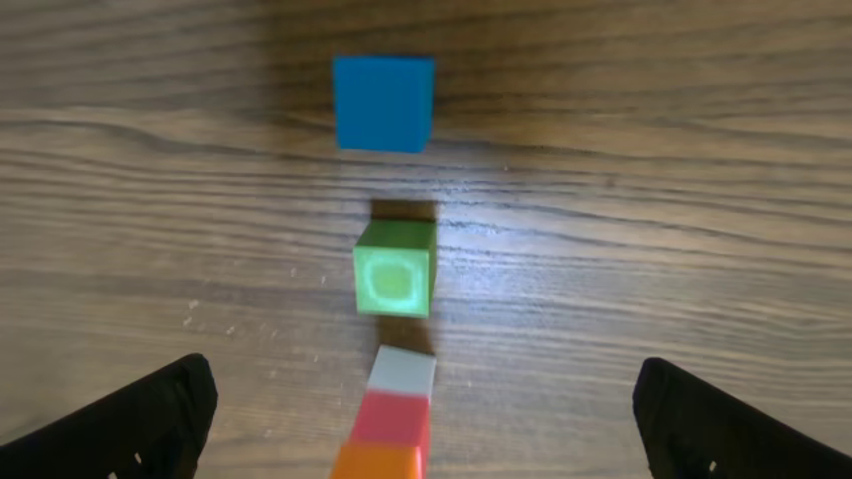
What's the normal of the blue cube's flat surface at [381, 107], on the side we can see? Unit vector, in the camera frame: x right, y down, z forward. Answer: (-0.13, 0.35, -0.93)
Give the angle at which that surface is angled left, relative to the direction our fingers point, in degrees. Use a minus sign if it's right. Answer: 7
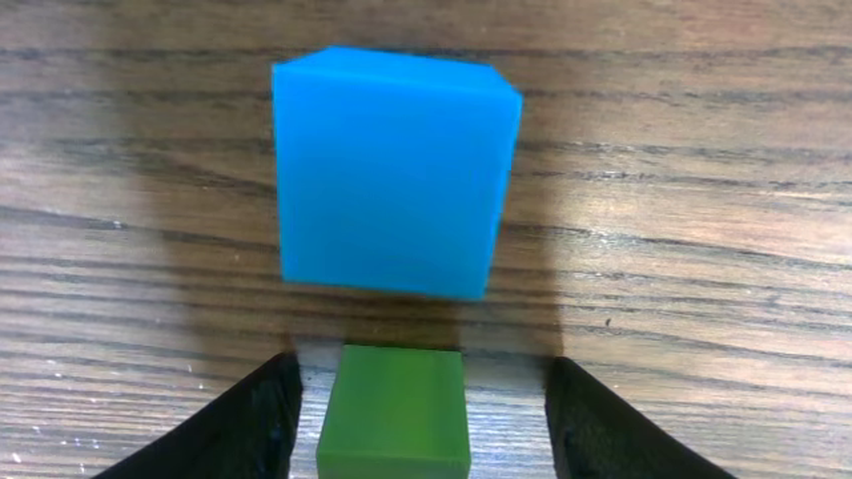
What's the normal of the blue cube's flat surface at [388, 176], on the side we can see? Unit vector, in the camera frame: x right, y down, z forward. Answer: (-0.03, 0.44, -0.90)
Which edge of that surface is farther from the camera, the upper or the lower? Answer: Lower.
